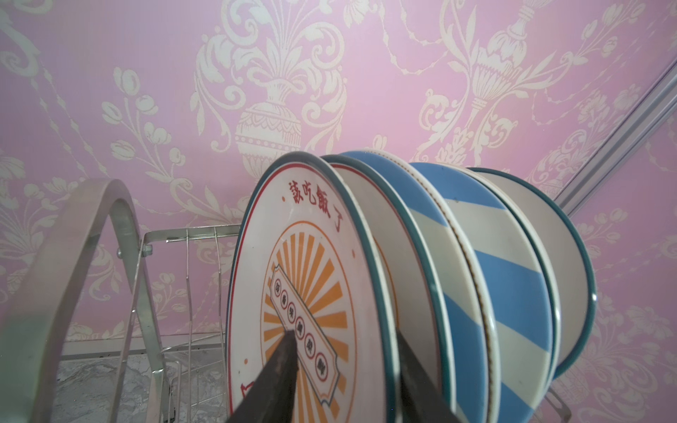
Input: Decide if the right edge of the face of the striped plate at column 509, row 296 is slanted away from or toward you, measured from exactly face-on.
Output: toward
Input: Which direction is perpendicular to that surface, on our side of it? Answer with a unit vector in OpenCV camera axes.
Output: (-0.77, -0.17, -0.61)
